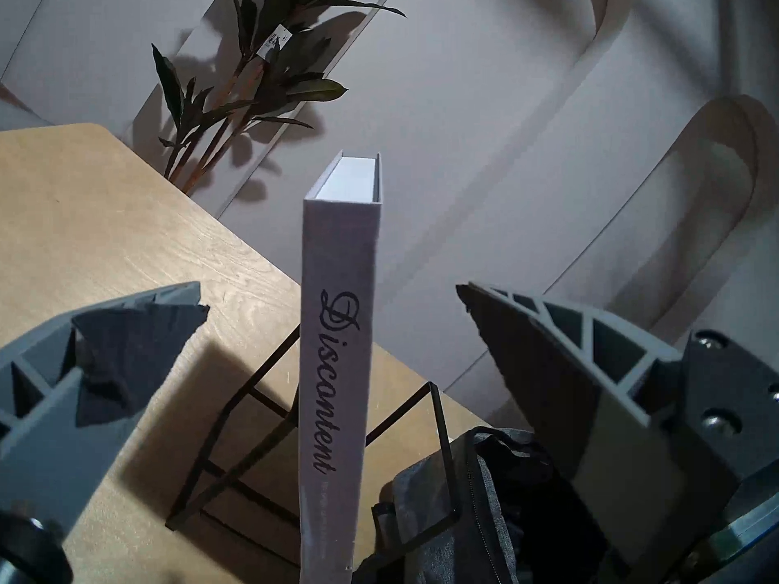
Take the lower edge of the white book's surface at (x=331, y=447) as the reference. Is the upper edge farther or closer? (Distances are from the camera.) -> closer
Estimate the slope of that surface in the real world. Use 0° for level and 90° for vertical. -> 88°
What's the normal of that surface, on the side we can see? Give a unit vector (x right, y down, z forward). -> (0.06, 0.43, -0.90)
